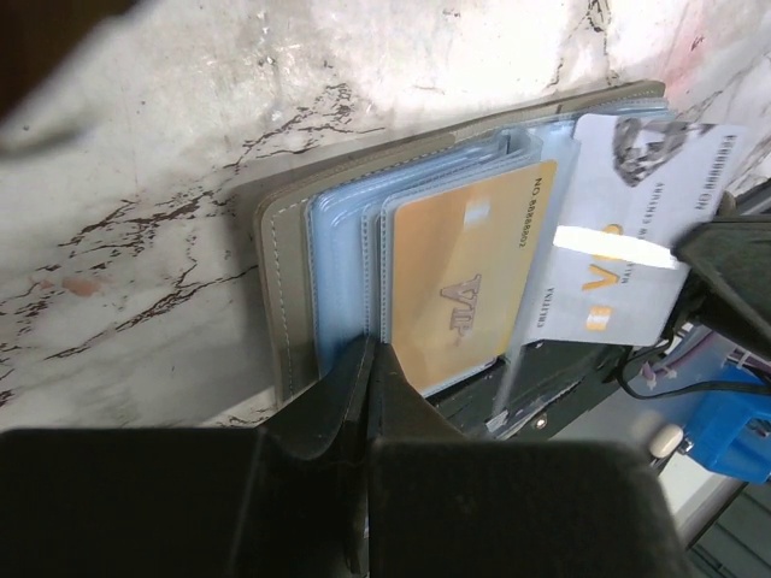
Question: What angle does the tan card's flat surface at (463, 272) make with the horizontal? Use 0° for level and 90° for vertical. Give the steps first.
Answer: Normal (right, down, forward): [0.49, 0.54, -0.68]
Up: [0.56, 0.52, -0.64]
Result: 5°.

